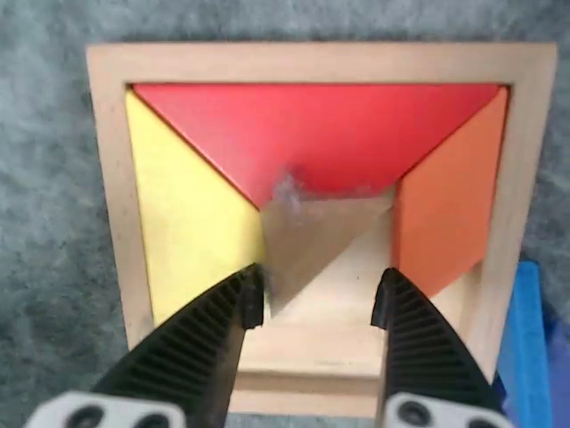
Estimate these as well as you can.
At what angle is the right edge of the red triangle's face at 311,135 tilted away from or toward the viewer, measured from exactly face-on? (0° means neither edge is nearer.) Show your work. Normal (right, down, forward): (-0.12, 0.33, -0.94)
Result: toward the viewer by 3 deg
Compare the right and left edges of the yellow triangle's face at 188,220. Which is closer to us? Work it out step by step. Normal (right, down, forward): (-0.11, 0.30, -0.95)
Result: the right edge
